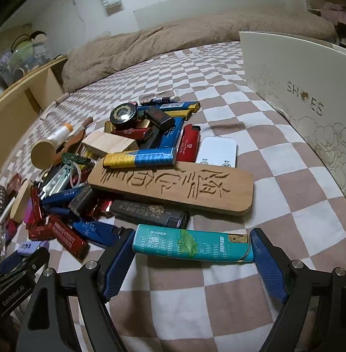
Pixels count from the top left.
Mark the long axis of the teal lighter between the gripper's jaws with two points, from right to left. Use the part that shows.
(253,249) and (133,236)
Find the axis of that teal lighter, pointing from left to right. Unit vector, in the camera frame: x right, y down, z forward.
(0.98, 0.10, -0.16)
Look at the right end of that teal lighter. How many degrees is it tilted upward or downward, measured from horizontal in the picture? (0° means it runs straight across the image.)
6 degrees down
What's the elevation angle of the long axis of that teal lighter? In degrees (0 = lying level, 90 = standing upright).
13 degrees
